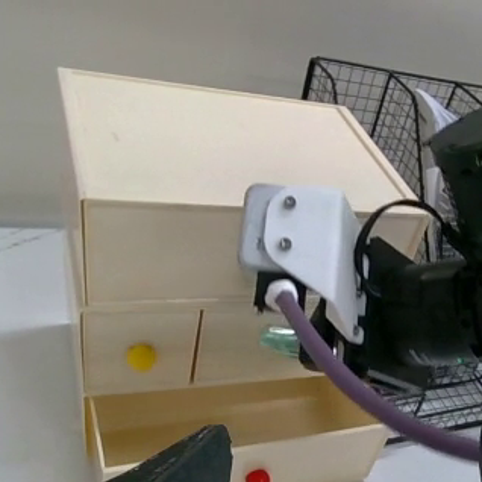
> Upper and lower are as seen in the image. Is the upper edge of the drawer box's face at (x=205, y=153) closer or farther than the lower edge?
farther
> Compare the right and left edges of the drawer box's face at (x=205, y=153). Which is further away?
right
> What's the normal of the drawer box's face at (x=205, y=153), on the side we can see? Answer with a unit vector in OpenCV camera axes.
[0.17, -0.82, -0.55]
